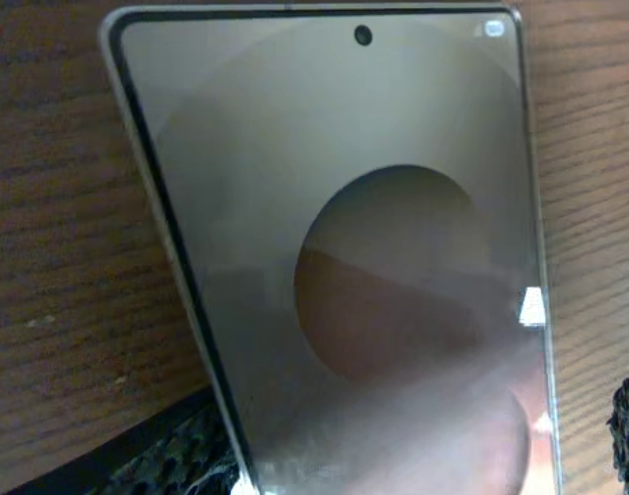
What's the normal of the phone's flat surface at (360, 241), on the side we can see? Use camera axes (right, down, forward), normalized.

(0.16, 0.18, -0.97)

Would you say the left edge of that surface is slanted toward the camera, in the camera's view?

Yes.

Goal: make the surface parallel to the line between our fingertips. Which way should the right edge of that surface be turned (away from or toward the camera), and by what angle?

Turn it toward the camera by 24 degrees.

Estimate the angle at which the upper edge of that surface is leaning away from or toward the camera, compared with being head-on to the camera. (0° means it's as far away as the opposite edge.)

Toward by 10 degrees.

